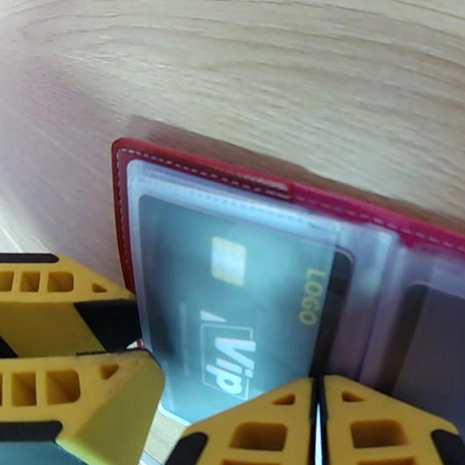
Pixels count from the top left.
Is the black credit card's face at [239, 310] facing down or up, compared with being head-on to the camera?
Down.
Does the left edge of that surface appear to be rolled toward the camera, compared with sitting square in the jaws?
No.
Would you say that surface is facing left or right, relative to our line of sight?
Left.
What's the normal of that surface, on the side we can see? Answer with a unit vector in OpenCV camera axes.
x=-0.53, y=0.32, z=-0.79
